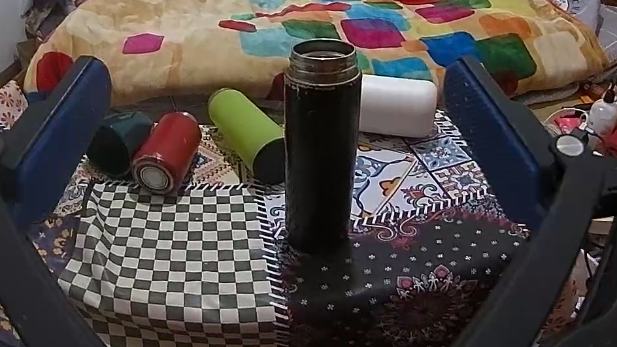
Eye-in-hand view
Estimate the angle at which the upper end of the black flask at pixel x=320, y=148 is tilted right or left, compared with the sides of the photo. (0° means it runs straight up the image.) right by 2°
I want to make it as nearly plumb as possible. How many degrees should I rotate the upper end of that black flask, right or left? turn it right by 2°
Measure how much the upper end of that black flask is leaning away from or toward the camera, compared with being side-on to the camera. toward by 35°
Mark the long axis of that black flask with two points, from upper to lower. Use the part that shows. x=322, y=38 and x=315, y=255
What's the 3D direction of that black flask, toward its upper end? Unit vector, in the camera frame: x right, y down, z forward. (0.01, -0.81, -0.59)
